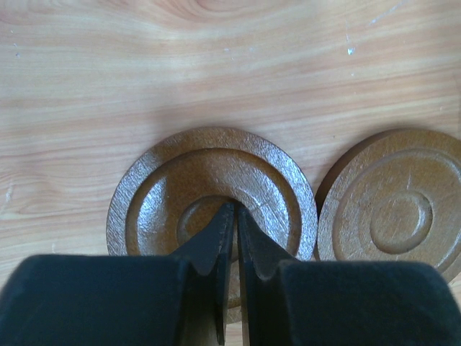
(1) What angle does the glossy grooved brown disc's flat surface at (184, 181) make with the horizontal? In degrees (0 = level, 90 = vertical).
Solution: 1 degree
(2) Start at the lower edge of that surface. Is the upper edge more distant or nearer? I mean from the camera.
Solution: Nearer
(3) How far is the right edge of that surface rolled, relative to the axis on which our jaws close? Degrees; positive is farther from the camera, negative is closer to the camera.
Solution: 8
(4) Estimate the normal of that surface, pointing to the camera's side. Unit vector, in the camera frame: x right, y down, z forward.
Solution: (0.11, 0.21, -0.97)
